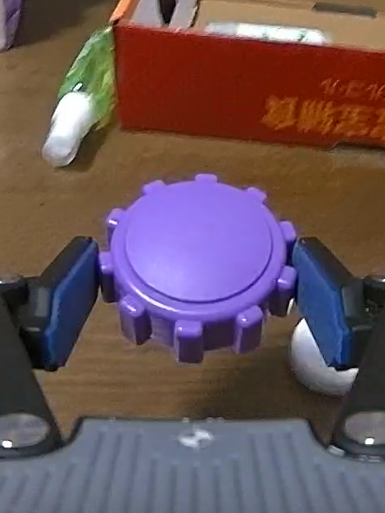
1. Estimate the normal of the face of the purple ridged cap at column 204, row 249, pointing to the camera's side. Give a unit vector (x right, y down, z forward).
[-0.04, -0.56, -0.83]
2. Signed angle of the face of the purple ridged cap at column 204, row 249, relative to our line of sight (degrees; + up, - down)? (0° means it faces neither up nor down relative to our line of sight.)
35
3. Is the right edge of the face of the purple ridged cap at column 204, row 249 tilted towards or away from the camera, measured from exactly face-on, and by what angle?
Towards by 1°.
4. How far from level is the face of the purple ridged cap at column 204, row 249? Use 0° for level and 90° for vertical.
11°.
